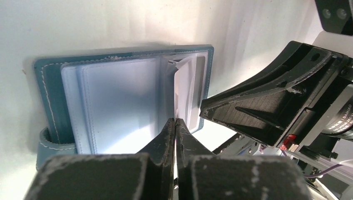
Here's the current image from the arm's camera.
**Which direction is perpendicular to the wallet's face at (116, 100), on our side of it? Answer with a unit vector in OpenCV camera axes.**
[0.71, 0.32, -0.63]

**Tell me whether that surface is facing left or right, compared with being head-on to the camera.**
Right

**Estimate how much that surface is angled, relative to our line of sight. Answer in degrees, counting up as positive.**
-22

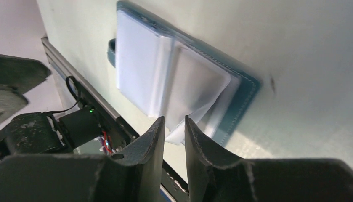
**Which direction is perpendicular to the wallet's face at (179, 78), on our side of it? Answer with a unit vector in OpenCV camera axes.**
[-0.64, 0.40, -0.66]

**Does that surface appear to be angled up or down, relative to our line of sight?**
Down

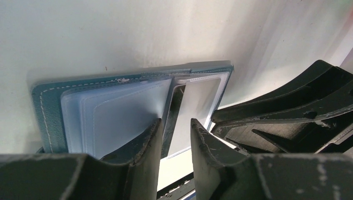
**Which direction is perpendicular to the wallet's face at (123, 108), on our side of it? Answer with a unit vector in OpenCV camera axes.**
[0.62, 0.45, -0.64]

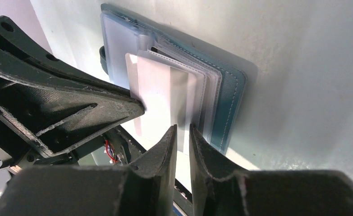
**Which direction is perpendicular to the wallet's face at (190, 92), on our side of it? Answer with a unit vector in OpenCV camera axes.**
[-0.50, 0.49, -0.71]

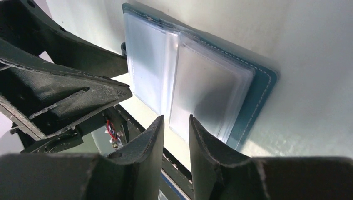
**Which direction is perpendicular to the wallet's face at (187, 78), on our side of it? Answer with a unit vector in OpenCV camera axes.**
[-0.72, 0.39, -0.57]

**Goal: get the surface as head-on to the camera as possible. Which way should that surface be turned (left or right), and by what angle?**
Turn it right by 46 degrees

